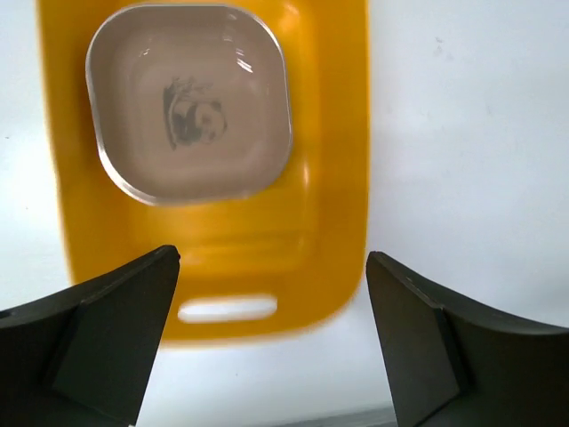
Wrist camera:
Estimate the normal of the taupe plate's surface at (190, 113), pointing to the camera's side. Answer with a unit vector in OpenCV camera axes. (0.15, 0.18, -0.97)
